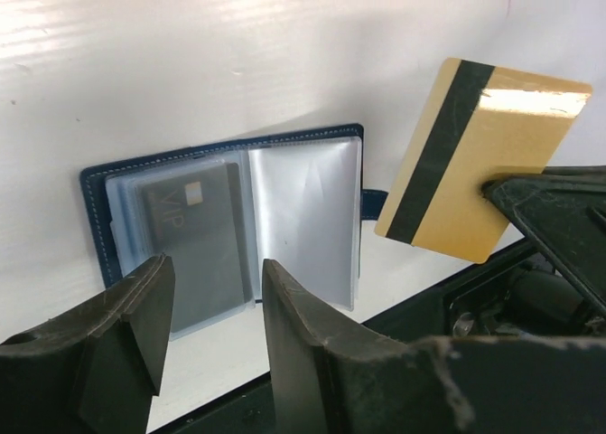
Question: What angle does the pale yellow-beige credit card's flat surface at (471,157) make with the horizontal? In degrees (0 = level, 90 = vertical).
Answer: 44°

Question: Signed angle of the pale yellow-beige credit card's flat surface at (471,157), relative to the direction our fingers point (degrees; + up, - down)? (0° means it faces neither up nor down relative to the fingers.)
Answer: 25

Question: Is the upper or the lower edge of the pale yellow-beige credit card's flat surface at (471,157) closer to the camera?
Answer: upper

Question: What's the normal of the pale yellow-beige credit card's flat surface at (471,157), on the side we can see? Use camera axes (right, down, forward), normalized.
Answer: x=-0.12, y=0.41, z=-0.90

